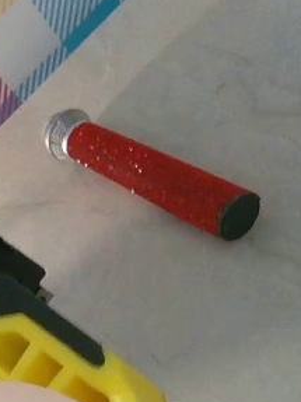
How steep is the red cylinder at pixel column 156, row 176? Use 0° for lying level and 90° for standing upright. 2 degrees
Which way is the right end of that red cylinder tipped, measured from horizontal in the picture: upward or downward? down
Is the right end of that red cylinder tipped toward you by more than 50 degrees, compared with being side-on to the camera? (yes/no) no
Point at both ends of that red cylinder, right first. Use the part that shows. column 251, row 225 and column 69, row 131
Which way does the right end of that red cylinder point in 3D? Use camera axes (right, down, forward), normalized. x=0.65, y=0.41, z=-0.64
